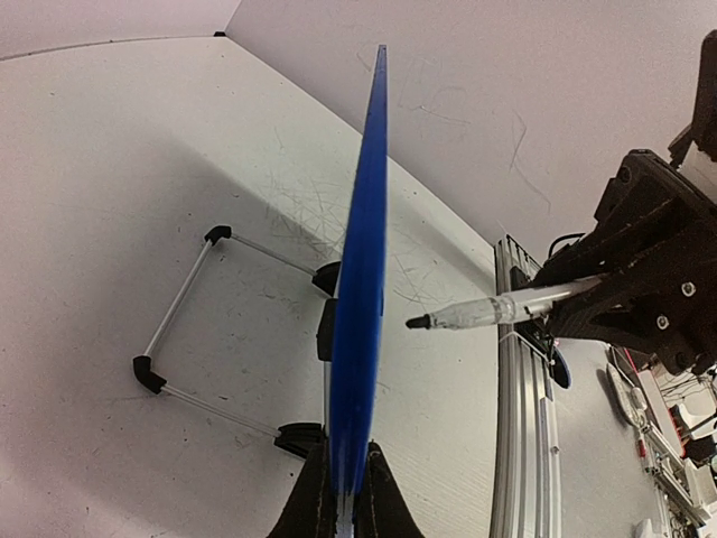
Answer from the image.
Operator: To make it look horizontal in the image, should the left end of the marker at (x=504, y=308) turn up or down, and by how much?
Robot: turn it up by 13 degrees
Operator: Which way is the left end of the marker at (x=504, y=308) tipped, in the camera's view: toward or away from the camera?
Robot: toward the camera
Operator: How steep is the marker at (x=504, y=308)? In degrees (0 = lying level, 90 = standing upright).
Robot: 31 degrees
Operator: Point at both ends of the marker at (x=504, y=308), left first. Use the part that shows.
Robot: (x=406, y=329) and (x=601, y=284)
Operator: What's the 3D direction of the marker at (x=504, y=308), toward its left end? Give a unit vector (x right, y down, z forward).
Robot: [-0.97, 0.14, -0.21]
